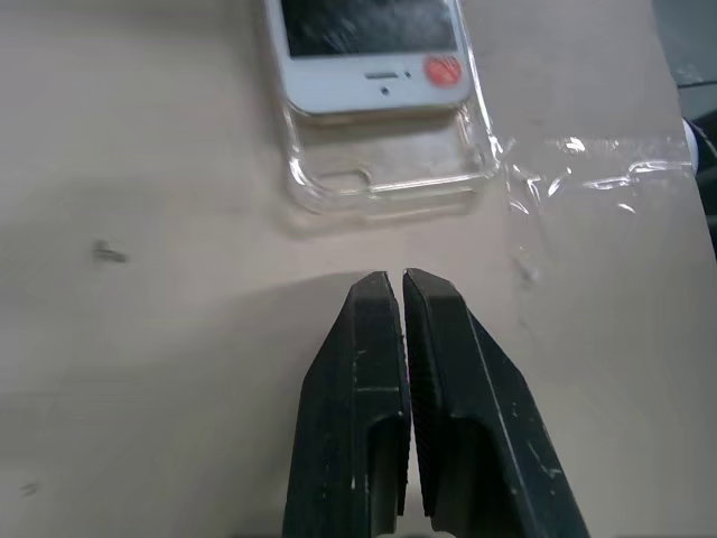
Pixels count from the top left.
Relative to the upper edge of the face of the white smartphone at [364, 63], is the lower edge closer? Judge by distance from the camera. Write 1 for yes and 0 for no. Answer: 1
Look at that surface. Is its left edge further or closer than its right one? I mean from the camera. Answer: Closer
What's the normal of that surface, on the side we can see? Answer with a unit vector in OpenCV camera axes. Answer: (0.20, -0.18, -0.96)
